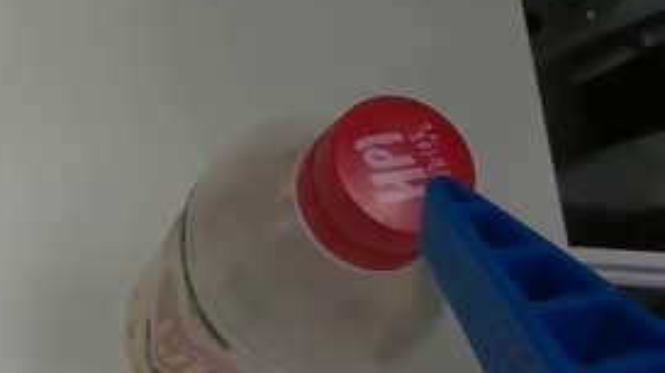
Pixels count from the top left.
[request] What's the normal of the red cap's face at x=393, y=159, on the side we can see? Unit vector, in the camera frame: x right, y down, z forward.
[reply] (0.28, -0.30, -0.91)
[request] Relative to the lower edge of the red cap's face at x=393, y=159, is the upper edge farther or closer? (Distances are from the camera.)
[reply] farther
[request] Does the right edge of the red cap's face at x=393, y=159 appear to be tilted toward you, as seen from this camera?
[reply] no
